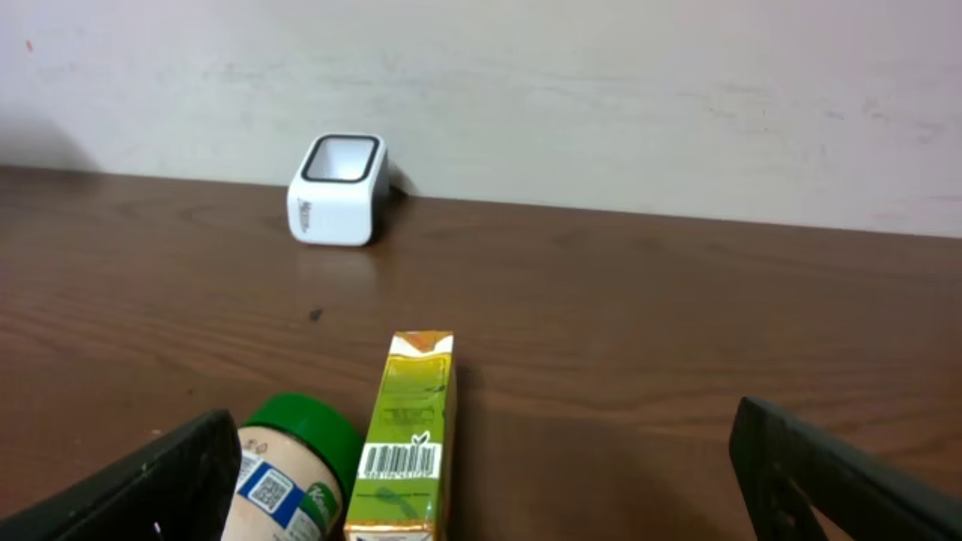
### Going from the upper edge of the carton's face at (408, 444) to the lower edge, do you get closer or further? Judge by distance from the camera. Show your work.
Normal (right, down, forward): x=0.00, y=-0.85, z=-0.52
Result: Closer

